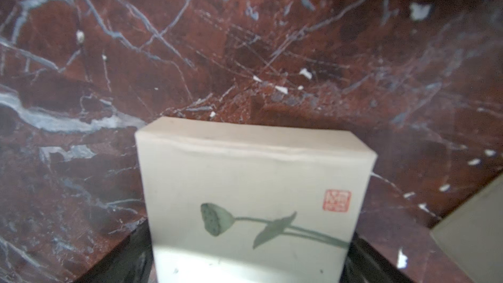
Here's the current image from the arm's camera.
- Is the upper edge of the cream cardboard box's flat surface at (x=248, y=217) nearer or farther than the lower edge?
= Nearer
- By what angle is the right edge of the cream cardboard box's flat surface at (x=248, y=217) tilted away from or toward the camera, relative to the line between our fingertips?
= Toward the camera by 6°
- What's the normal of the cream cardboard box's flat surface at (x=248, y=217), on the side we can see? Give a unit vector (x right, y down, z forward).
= (-0.07, 0.38, -0.92)
